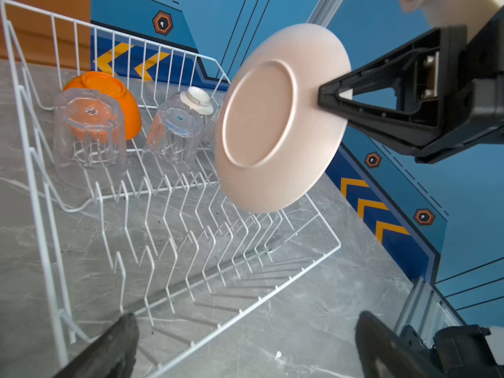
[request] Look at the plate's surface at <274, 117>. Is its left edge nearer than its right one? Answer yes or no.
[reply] no
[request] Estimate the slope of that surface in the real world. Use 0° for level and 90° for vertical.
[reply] 72 degrees
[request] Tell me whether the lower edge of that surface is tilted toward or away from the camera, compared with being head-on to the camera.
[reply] toward
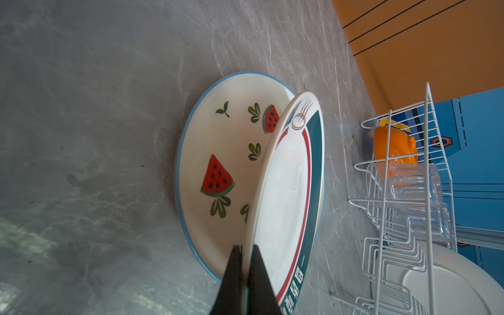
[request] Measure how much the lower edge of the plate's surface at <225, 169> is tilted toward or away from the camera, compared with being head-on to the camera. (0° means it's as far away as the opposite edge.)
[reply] toward by 2 degrees
